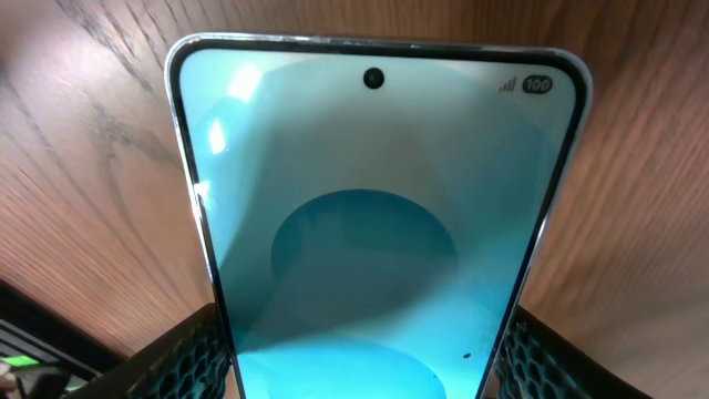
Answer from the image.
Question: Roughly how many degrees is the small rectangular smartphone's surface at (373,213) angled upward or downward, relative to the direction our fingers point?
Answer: down by 2°

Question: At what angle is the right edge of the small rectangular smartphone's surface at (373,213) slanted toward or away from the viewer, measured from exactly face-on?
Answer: toward by 2°

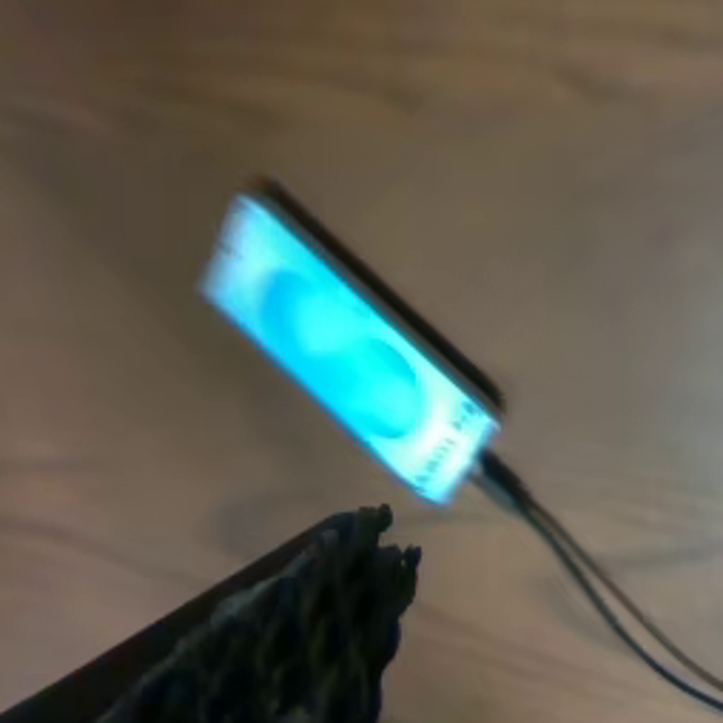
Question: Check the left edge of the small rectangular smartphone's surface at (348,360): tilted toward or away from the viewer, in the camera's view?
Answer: away

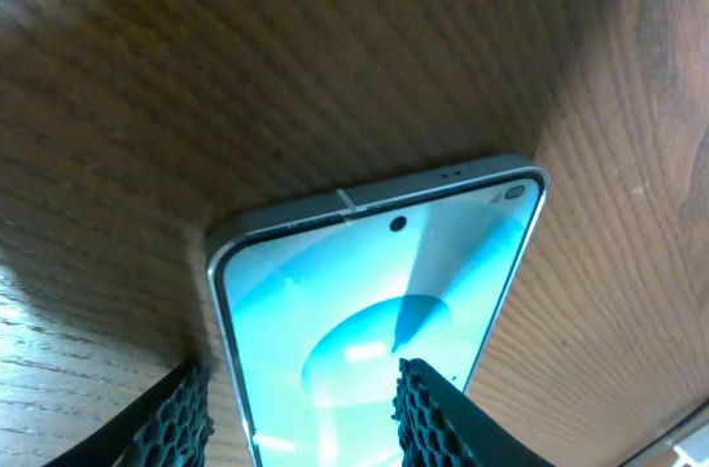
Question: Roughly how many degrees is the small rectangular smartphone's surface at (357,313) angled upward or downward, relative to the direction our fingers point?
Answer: down by 12°

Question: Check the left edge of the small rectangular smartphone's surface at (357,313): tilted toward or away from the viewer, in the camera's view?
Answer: toward

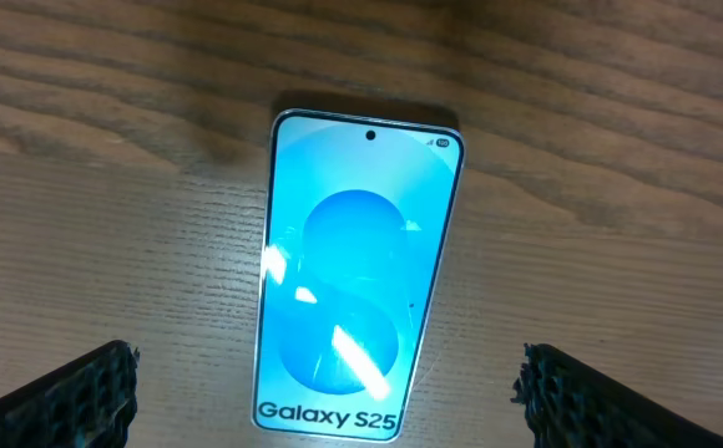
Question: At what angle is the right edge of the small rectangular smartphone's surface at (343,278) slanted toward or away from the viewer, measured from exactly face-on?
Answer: away by 2°

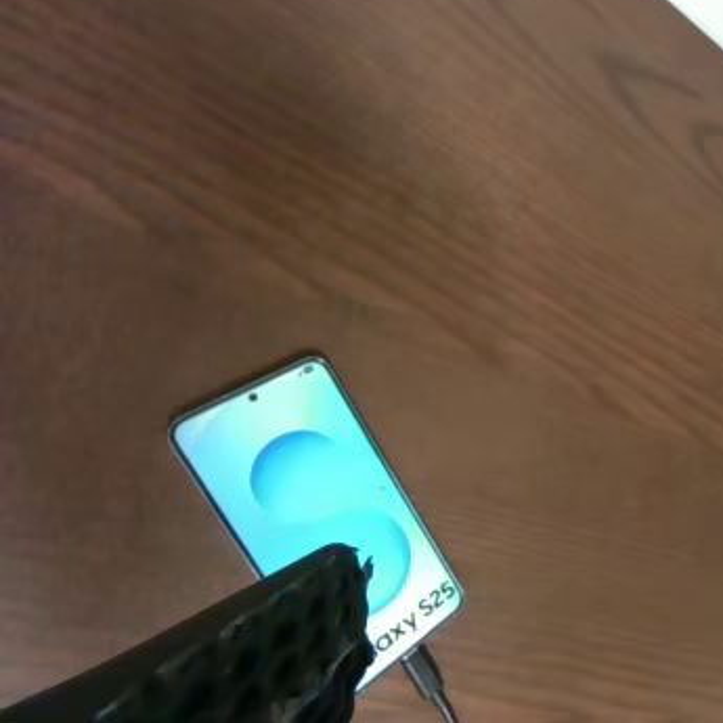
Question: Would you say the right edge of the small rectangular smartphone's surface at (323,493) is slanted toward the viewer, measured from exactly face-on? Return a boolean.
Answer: false

